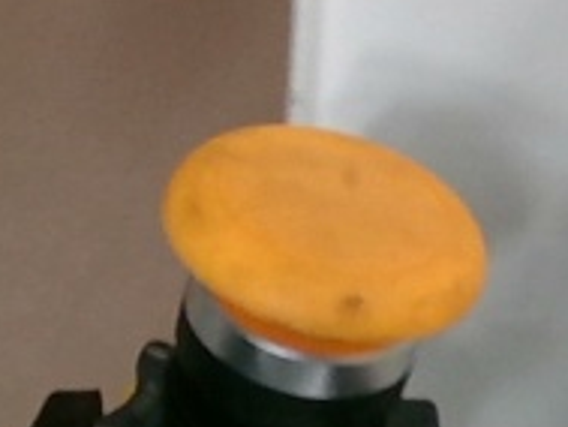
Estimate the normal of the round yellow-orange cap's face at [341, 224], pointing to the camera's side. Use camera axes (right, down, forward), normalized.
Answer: x=0.19, y=-0.78, z=-0.60
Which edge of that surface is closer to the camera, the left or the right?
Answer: left
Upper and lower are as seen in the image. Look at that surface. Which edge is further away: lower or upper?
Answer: upper
